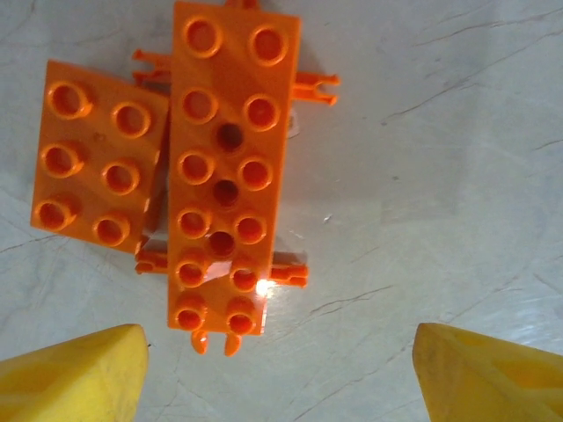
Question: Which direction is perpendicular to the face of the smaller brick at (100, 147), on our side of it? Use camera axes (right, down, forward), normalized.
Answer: [0.05, 0.31, -0.95]

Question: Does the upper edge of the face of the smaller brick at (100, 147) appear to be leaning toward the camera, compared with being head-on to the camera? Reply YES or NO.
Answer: YES

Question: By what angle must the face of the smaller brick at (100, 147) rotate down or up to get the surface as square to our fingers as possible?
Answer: Turn it down by 8 degrees

